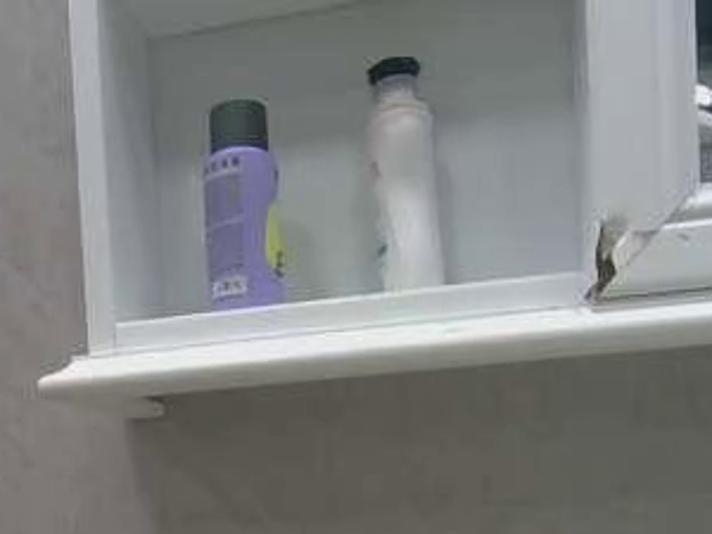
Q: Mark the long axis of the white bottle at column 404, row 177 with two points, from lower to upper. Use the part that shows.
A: column 415, row 287 and column 393, row 57
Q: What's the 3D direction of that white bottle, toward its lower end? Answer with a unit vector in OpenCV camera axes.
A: [0.11, 0.95, -0.29]
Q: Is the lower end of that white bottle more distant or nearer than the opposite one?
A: nearer
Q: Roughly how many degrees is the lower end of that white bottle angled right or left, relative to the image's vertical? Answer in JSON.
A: {"direction": "right", "degrees": 6}
